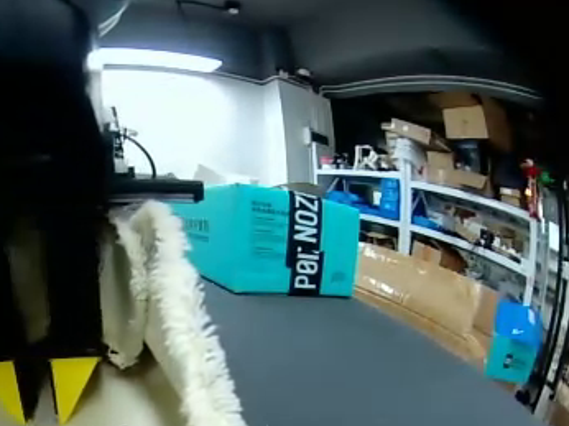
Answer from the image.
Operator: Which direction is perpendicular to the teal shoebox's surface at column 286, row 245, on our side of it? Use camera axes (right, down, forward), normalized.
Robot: (0.58, 0.05, -0.81)
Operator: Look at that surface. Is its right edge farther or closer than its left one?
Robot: Farther.
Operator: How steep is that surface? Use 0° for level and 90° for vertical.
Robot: 89 deg.
